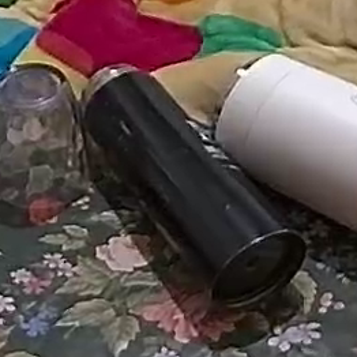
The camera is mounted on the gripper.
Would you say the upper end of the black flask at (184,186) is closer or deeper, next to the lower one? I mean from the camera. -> Deeper
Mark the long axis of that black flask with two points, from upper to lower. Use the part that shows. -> (93,77) and (277,291)
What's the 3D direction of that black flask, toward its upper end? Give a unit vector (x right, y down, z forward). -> (-0.49, -0.59, 0.64)
